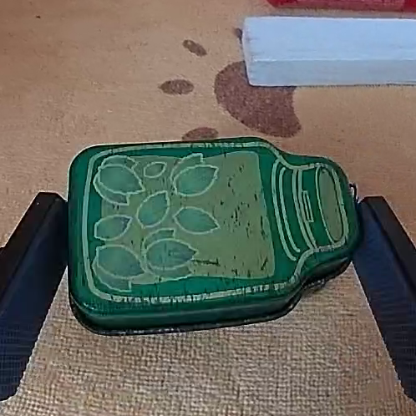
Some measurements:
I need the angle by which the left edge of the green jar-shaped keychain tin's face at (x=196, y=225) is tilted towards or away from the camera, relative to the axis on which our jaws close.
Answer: Towards the camera by 3°.
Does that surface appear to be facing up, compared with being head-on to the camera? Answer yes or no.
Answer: Yes.
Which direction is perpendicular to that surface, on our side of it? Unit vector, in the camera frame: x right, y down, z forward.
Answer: (0.07, -0.39, -0.92)
